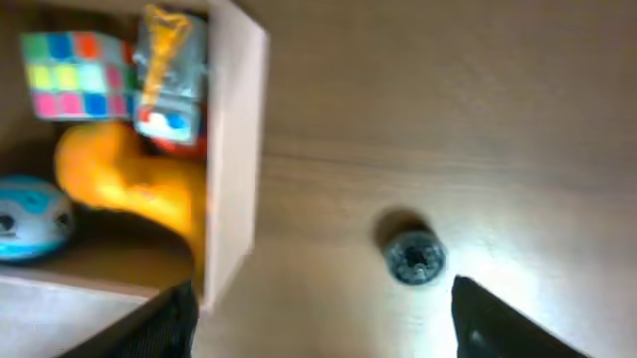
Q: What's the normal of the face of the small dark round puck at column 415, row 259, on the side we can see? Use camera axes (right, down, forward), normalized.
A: x=-0.08, y=0.21, z=-0.97
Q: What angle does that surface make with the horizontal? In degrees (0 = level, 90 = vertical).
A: 2 degrees
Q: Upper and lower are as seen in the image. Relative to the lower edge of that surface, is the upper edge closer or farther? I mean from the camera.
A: closer
